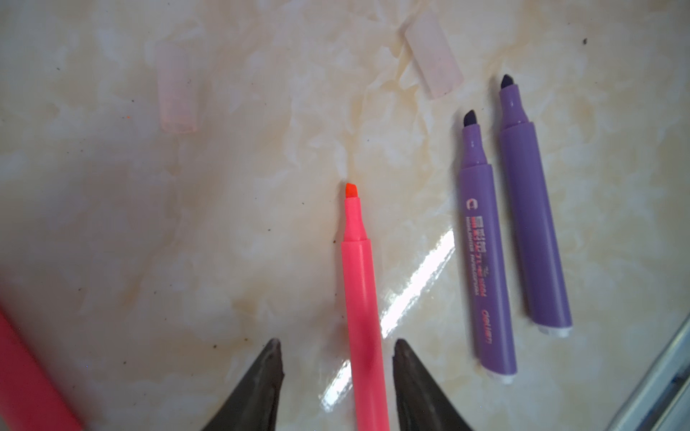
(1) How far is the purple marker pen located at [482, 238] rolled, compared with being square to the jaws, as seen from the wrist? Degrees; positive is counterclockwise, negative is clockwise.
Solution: 6
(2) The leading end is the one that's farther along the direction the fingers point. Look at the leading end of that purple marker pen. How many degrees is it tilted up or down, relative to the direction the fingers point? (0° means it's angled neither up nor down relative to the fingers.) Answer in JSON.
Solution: {"direction": "up", "degrees": 61}
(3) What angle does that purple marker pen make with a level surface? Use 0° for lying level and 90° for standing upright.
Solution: 2 degrees
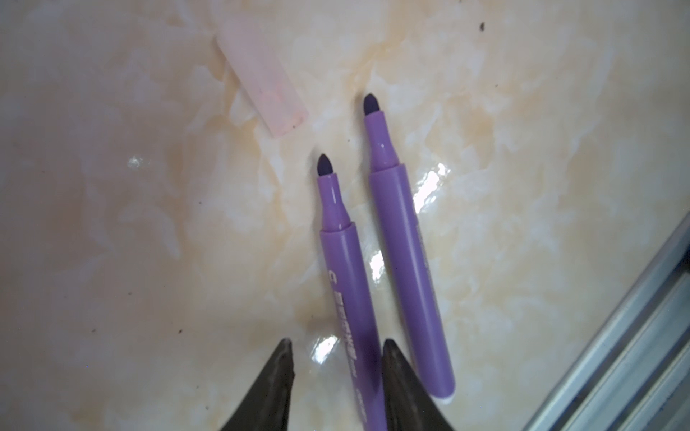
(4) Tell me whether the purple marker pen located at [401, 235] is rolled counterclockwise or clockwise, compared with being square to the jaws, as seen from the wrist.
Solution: counterclockwise
